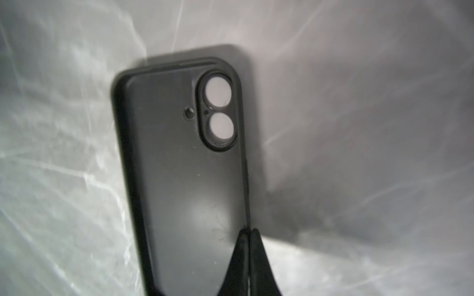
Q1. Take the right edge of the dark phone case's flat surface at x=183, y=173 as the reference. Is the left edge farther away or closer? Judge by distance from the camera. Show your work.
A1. Normal (right, down, forward): x=-0.24, y=0.20, z=-0.95
Result: farther away

